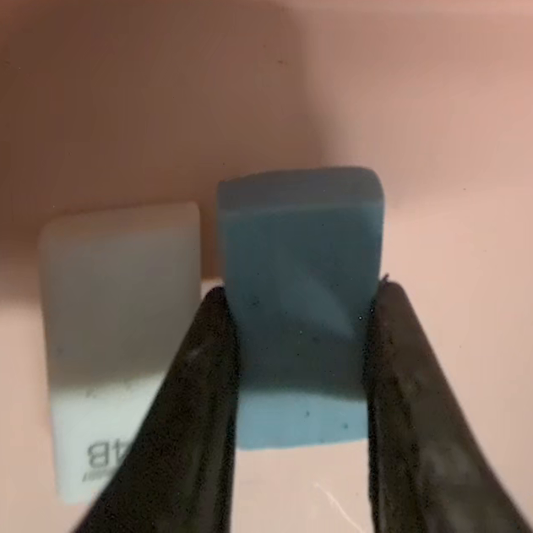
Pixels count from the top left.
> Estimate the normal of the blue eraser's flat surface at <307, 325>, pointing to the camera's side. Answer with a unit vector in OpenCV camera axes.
x=-0.04, y=0.55, z=-0.83
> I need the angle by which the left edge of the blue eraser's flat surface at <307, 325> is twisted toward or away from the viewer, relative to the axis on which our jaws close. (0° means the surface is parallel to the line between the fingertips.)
1° toward the viewer
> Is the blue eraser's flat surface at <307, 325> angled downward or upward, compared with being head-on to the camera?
Downward
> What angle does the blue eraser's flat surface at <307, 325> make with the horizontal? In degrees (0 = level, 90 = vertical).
16°
